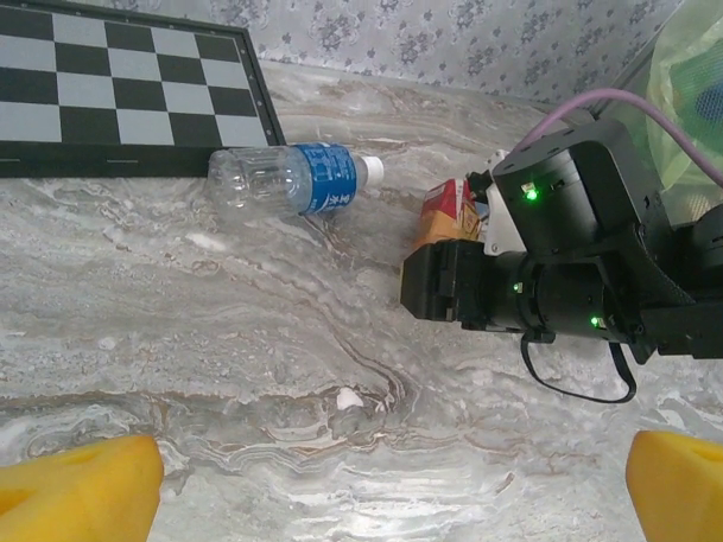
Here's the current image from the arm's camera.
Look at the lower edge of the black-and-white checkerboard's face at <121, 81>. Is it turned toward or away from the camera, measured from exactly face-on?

Toward.

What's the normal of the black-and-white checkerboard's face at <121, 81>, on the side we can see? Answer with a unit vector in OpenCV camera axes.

[0.33, -0.53, -0.78]

